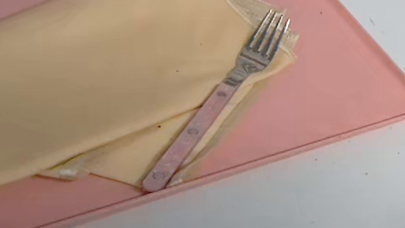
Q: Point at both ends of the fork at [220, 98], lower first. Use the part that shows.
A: [146, 191] and [286, 16]
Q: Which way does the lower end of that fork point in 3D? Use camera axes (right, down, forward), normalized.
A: [-0.42, 0.60, -0.68]
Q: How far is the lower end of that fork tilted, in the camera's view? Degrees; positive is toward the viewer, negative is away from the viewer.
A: 46
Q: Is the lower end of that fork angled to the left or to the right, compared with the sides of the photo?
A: left
